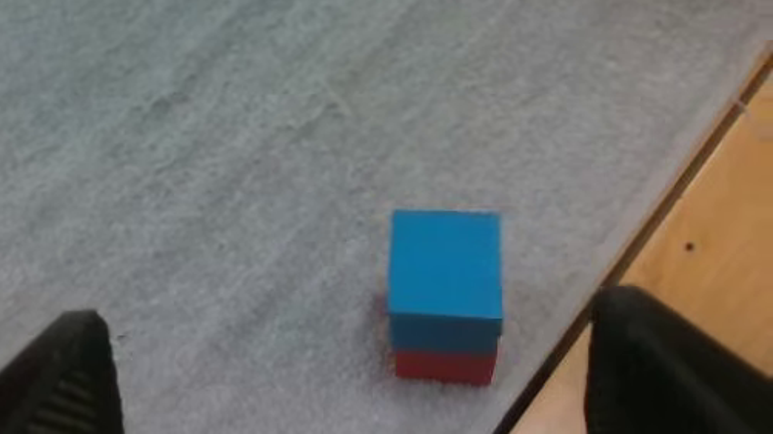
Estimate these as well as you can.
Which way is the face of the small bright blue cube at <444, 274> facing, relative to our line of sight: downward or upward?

Up

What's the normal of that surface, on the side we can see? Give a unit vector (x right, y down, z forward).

x=-0.01, y=-0.42, z=-0.91

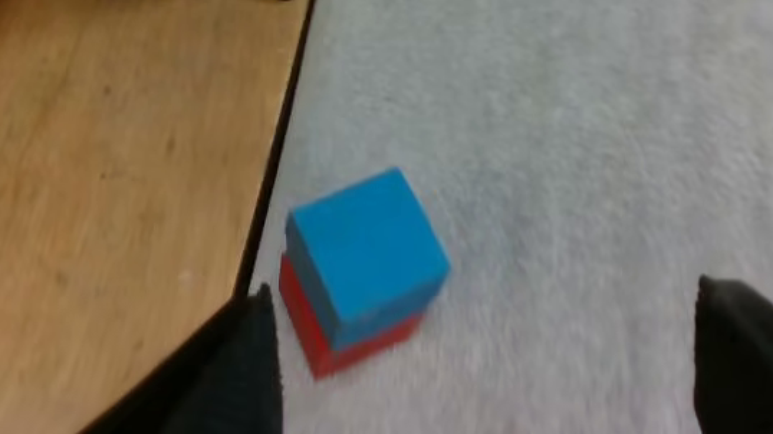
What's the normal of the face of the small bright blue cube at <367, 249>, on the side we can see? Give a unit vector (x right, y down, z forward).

x=0.09, y=-0.36, z=-0.93

